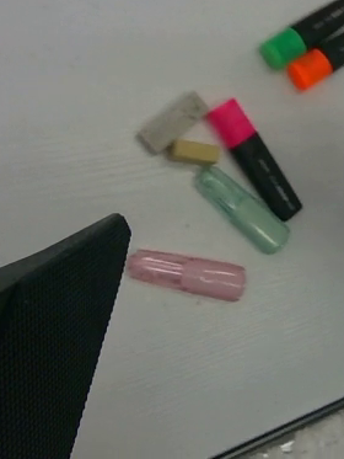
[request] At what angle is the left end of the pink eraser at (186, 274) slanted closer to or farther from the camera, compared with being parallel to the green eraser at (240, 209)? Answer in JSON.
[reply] {"direction": "closer", "degrees": 3}
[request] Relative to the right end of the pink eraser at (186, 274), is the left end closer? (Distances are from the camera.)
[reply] Yes
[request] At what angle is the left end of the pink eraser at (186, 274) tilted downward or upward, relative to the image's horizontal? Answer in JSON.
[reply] {"direction": "up", "degrees": 11}
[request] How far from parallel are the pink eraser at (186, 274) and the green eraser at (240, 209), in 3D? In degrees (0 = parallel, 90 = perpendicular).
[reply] 30°
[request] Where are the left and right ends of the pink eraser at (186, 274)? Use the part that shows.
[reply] (126, 262) and (244, 286)
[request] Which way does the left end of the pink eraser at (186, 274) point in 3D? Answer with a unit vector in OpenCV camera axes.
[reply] [-0.96, -0.24, -0.15]
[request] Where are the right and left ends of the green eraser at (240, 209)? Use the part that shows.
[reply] (281, 248) and (200, 169)
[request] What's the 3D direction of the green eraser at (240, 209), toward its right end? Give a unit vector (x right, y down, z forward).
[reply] [0.72, 0.69, 0.07]
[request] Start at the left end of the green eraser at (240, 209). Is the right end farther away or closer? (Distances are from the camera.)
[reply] Farther away
